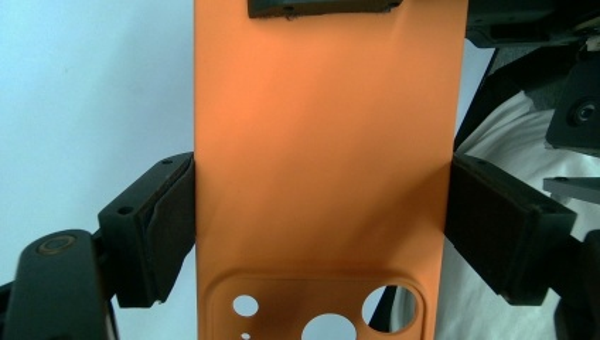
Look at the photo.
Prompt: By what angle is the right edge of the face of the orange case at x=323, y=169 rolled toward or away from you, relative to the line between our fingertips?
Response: 1° away from me

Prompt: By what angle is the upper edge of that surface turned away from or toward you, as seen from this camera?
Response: 7° toward me

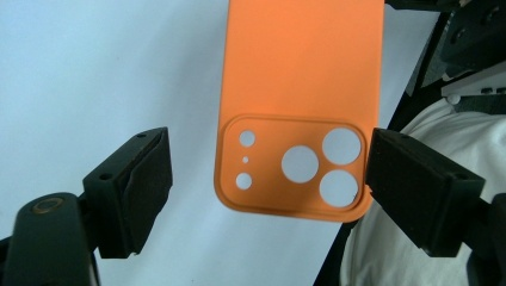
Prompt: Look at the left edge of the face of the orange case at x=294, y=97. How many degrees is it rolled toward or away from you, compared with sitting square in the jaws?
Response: 5° away from me

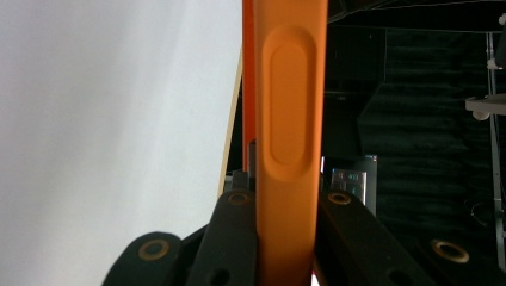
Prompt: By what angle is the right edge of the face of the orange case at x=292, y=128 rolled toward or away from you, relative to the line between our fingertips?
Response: 1° away from me

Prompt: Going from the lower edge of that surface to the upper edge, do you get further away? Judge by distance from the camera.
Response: no

